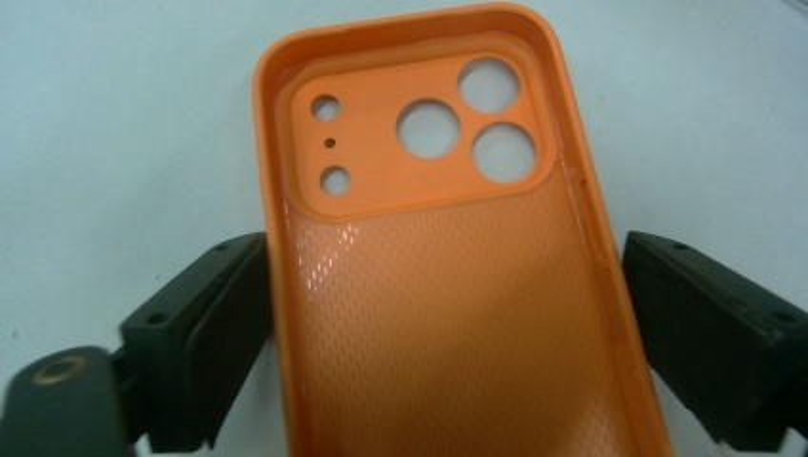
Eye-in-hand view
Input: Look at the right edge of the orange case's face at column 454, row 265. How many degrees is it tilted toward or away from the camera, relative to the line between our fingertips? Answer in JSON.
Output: {"direction": "toward", "degrees": 1}
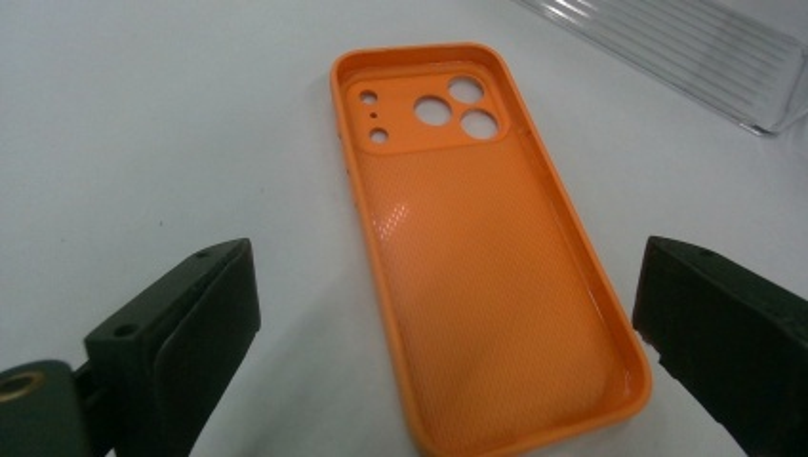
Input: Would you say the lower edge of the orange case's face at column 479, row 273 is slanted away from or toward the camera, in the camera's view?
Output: Toward.
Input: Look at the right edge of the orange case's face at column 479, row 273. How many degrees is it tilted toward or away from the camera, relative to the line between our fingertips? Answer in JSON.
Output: {"direction": "away", "degrees": 7}
